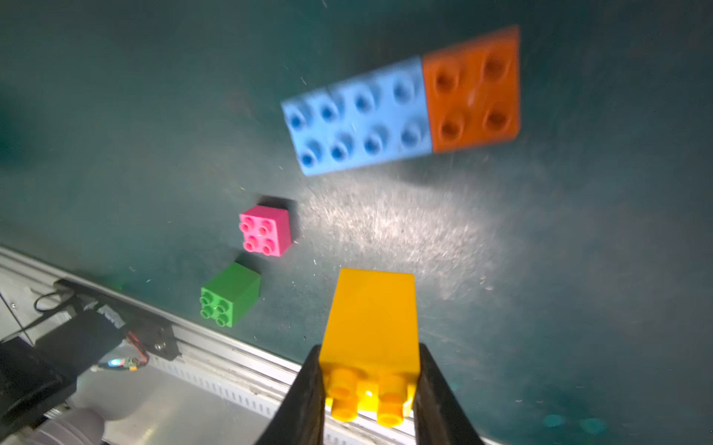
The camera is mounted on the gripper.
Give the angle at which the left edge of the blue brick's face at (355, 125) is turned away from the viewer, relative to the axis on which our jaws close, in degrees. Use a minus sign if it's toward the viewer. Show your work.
Normal (right, down, forward): (-0.30, 0.43, -0.85)
Line between the fingertips: (1.00, 0.01, -0.02)
Result: 16

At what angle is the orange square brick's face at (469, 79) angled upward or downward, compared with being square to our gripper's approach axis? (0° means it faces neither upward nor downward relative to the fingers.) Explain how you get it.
Normal (right, down, forward): (-0.27, 0.38, -0.88)
Fingers: (0.02, -0.46, 0.89)
Result: upward by 4°

